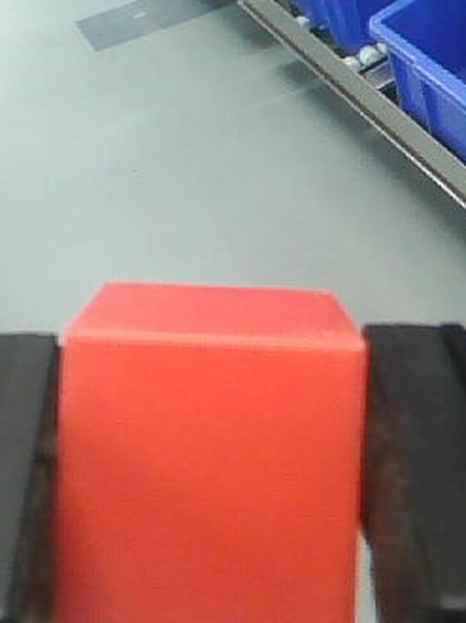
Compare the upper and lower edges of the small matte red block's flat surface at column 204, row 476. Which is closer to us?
Upper

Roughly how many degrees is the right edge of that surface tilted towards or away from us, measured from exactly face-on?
4 deg away

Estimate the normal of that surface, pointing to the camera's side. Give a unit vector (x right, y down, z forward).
x=0.09, y=0.31, z=-0.95

